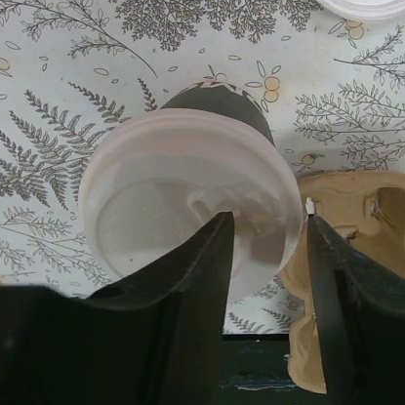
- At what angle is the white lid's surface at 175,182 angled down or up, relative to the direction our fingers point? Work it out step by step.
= Normal (right, down, forward): x=-0.14, y=0.56, z=-0.81
Fingers: x=0.12, y=-0.81, z=0.58
Result: 20° up
